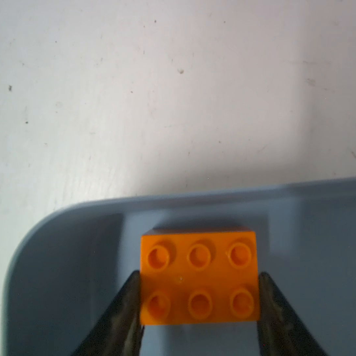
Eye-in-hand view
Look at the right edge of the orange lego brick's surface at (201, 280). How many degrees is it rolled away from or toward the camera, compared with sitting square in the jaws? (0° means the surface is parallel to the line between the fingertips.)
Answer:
0°
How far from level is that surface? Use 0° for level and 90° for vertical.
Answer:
2°
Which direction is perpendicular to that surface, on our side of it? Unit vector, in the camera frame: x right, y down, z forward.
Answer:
[-0.09, -0.06, -0.99]
